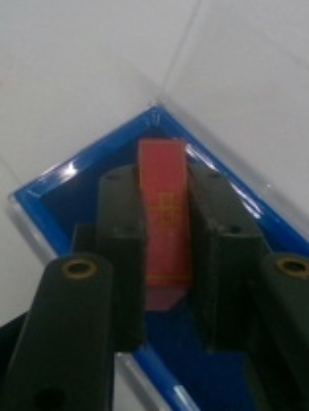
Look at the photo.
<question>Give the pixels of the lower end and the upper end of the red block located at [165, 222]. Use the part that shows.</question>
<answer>[171, 309] and [159, 138]</answer>
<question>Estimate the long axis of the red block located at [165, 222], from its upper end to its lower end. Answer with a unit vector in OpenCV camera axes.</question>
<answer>x=0.05, y=0.92, z=-0.40</answer>
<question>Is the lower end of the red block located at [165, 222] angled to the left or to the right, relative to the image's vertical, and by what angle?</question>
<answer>4 degrees right</answer>
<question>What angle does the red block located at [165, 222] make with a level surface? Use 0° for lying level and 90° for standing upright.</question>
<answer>4 degrees</answer>
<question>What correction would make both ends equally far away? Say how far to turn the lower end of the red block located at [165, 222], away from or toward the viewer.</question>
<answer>turn it 22 degrees away from the viewer</answer>
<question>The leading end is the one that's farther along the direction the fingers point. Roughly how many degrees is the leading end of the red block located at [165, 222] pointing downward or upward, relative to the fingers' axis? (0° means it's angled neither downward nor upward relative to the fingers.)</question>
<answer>44 degrees up</answer>
